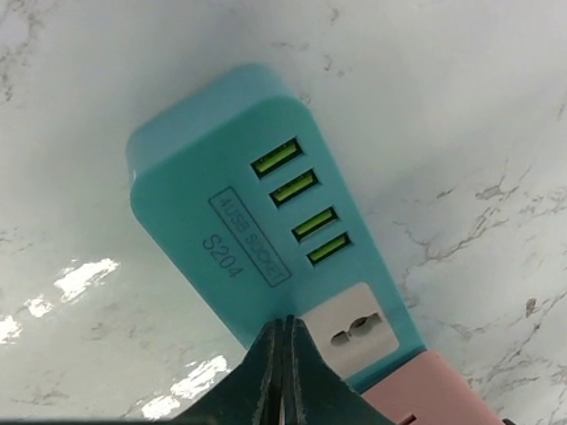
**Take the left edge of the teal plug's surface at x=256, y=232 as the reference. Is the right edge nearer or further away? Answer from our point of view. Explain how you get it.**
Normal (right, down, forward): x=0.26, y=0.43, z=-0.86
Result: further away

